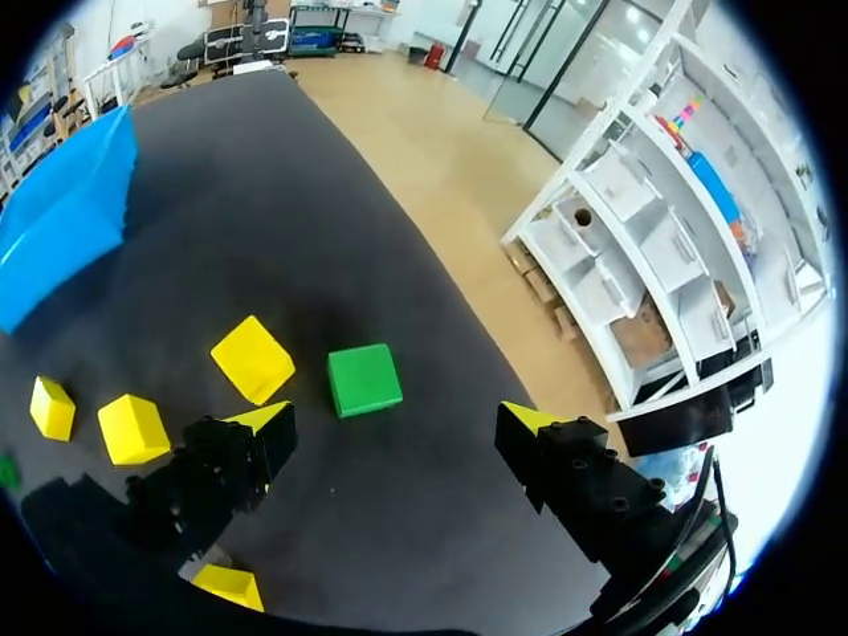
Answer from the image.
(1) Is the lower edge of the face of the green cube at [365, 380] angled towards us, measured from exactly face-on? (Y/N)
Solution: Y
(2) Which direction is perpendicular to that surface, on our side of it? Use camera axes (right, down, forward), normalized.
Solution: [0.33, -0.36, -0.87]
